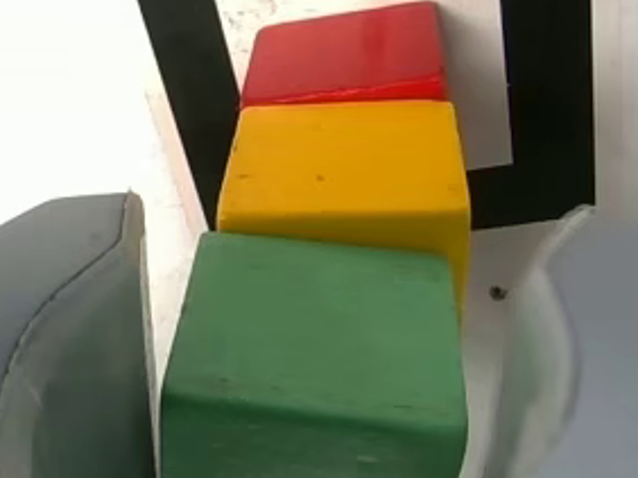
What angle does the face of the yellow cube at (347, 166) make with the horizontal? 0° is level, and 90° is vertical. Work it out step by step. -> Normal (right, down, forward): [-0.05, -0.81, -0.58]
Up: [-0.04, 0.56, -0.82]
Result: 89 degrees
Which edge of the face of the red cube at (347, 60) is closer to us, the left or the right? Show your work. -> Normal (right, down, forward): [-0.12, -0.80, -0.58]
Result: the right edge
